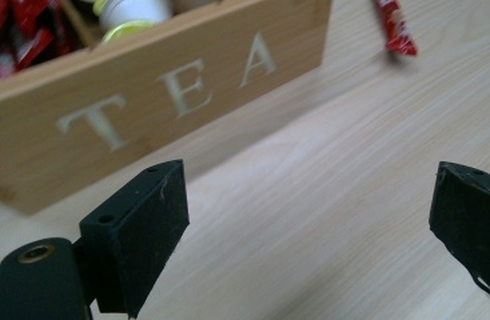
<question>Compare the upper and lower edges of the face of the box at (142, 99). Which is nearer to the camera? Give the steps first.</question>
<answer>Normal (right, down, forward): x=0.56, y=0.68, z=-0.47
Result: upper</answer>
